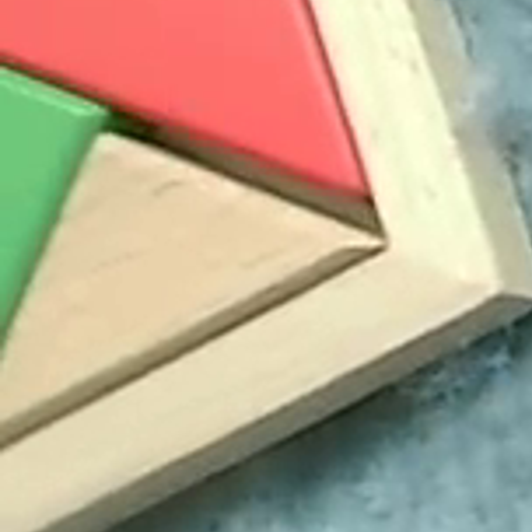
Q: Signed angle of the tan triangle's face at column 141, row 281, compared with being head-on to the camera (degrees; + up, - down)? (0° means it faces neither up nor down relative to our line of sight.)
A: 10
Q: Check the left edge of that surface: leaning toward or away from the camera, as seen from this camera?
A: Away
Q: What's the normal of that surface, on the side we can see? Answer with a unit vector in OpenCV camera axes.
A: [-0.59, -0.13, -0.80]
